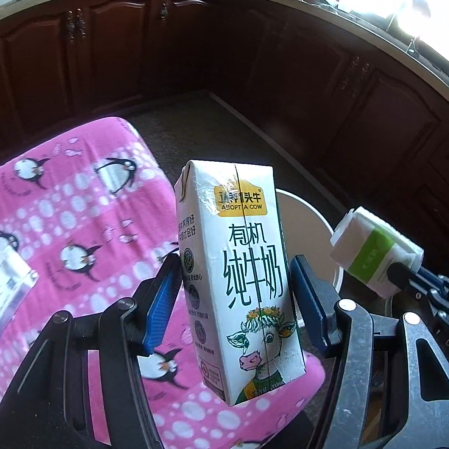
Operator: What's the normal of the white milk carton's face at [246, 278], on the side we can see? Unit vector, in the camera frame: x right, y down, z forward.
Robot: (0.34, -0.21, -0.92)
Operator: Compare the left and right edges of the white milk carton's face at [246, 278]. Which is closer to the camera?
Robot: Left
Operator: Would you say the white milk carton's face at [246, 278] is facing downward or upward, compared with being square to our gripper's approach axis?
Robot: Up
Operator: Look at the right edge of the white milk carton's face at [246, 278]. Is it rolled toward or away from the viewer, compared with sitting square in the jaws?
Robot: Away
